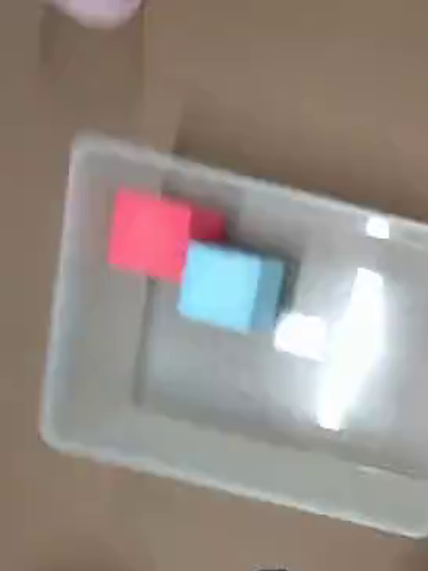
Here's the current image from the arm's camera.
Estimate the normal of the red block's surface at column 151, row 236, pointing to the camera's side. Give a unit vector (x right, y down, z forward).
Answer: [-0.42, 0.04, -0.91]
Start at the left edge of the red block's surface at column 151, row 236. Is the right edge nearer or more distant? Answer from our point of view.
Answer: nearer
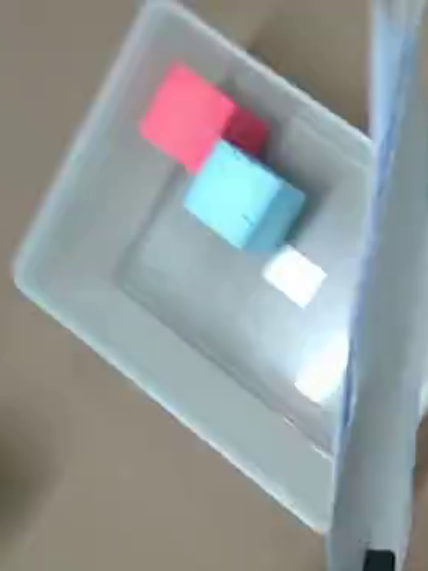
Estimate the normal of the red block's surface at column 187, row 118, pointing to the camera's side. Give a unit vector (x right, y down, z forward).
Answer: [-0.50, -0.01, -0.87]
